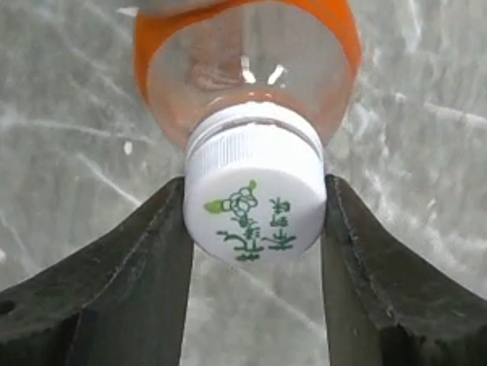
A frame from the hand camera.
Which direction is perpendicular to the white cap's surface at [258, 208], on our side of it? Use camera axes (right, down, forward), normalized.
x=-0.03, y=0.59, z=-0.81
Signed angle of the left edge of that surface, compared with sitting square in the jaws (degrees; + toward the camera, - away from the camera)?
2
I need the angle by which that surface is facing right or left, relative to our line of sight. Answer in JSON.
{"direction": "left", "degrees": 1}
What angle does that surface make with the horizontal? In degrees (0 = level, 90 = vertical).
27 degrees
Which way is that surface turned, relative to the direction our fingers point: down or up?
up
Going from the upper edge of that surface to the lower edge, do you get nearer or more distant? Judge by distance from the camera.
more distant
